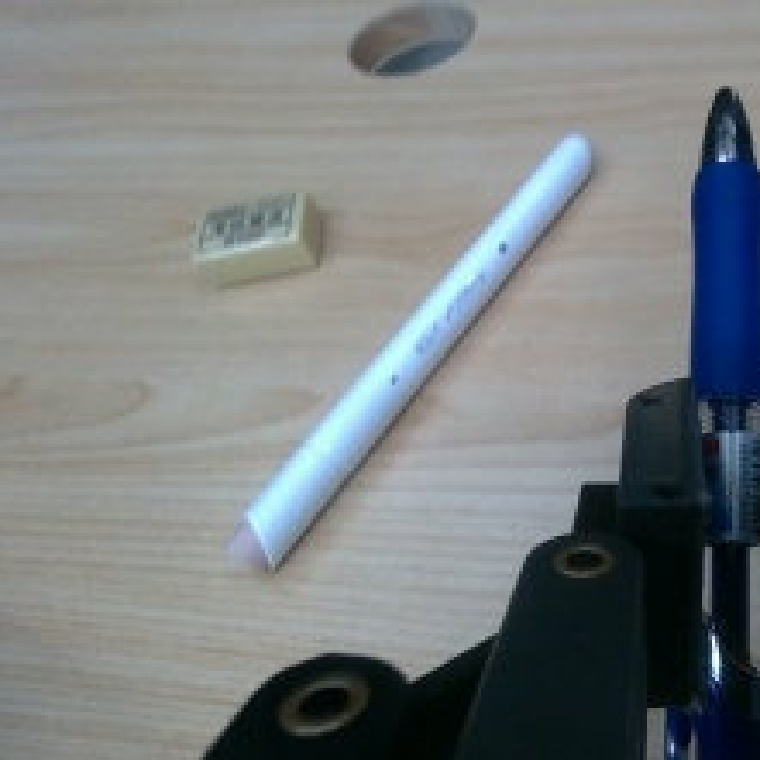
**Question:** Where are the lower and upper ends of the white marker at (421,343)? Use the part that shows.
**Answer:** (243,561) and (586,142)

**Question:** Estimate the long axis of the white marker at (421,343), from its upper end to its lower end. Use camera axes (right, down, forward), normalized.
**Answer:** x=-0.59, y=0.76, z=-0.26

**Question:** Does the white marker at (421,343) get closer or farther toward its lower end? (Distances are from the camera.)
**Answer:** Closer.

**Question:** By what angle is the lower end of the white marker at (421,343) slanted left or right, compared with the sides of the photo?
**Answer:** Left by 39 degrees.

